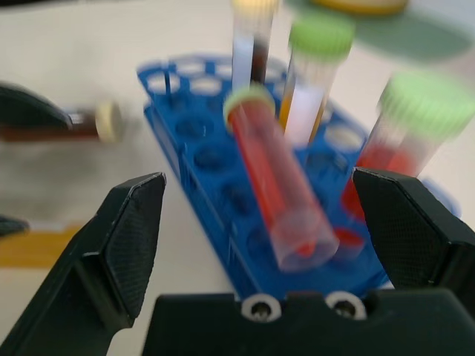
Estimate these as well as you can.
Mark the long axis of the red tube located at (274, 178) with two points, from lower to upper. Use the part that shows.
(311, 267) and (239, 92)
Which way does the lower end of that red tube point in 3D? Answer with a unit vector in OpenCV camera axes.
[0.22, 0.73, -0.64]
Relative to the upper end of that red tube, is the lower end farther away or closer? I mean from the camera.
closer
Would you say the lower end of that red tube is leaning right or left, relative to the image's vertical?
right
